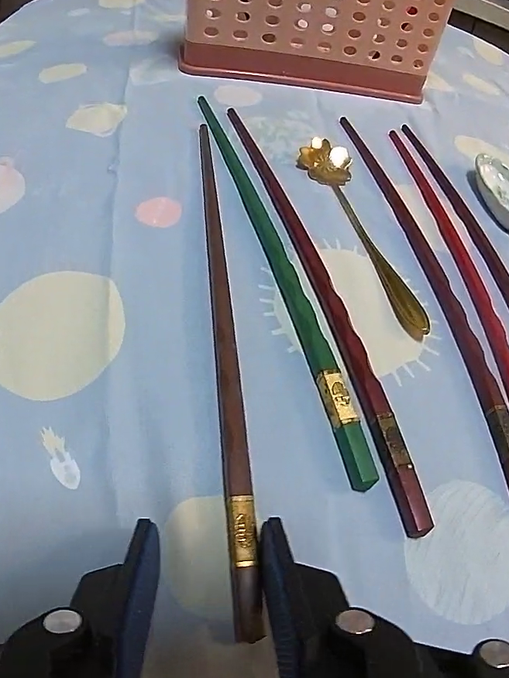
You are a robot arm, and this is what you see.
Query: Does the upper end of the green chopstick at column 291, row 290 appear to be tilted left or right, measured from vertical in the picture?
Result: left
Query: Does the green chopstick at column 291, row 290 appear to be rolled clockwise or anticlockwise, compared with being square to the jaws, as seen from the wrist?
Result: anticlockwise
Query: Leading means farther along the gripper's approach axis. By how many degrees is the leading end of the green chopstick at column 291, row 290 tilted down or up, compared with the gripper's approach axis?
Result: up by 47 degrees
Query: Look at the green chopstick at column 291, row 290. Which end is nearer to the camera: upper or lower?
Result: lower
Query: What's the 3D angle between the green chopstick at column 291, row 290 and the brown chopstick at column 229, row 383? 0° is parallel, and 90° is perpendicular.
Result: 9 degrees
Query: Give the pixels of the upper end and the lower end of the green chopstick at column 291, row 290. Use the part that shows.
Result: column 199, row 98 and column 368, row 490
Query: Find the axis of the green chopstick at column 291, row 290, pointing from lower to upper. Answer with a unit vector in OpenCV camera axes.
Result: x=-0.26, y=-0.79, z=0.55
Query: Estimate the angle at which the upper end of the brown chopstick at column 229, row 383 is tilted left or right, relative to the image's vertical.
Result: left by 5 degrees
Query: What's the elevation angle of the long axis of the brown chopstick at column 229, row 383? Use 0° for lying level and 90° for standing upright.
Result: 0 degrees
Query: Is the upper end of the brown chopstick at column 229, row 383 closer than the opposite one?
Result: no
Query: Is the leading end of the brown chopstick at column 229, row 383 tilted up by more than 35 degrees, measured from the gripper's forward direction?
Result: yes
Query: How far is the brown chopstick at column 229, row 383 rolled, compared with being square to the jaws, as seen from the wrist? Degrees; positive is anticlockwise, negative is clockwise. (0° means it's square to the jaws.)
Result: 4
